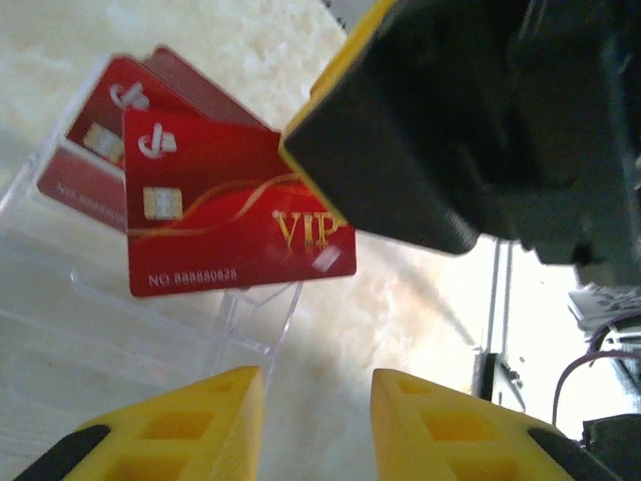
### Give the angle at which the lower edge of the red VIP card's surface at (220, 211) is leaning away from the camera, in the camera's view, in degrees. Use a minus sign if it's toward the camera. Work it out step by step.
Normal (right, down, forward): [0.60, -0.02, -0.80]
Result: -5

